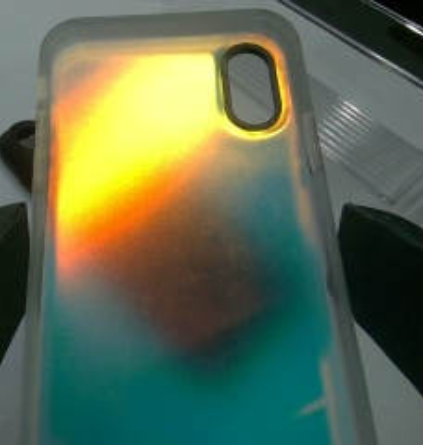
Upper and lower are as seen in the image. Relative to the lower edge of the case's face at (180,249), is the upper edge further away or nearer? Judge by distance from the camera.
further away
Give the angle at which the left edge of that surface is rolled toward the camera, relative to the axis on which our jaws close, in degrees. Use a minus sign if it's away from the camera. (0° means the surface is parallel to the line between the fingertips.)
-2
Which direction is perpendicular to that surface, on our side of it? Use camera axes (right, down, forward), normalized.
(0.13, -0.30, -0.94)
